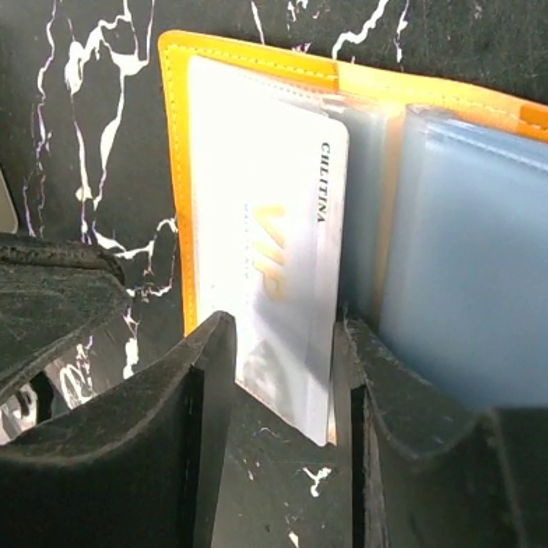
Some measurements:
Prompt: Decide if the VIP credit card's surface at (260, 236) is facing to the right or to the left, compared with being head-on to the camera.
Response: left

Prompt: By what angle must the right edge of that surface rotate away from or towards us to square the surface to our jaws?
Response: turn it away from us by 47 degrees

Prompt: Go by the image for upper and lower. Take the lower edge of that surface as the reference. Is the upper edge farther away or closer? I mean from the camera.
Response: closer

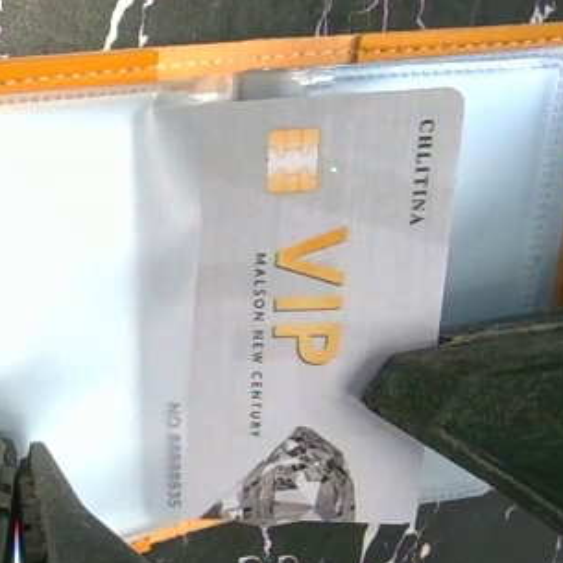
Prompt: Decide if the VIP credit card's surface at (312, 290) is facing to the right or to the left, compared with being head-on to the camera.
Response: right

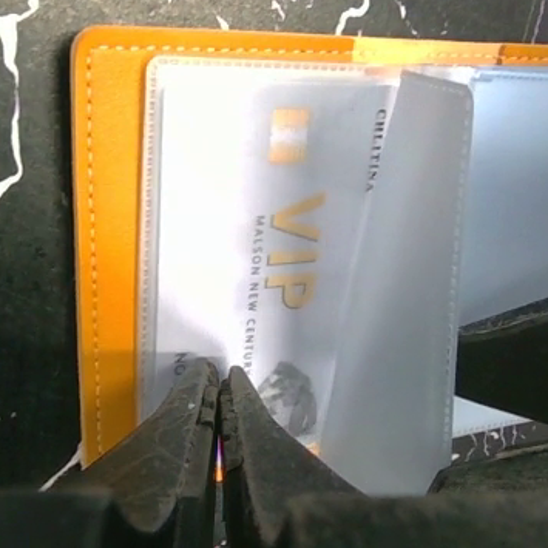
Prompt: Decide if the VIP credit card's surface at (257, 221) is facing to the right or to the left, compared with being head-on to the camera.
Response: right

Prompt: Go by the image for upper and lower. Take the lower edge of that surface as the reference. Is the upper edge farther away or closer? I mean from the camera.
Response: closer

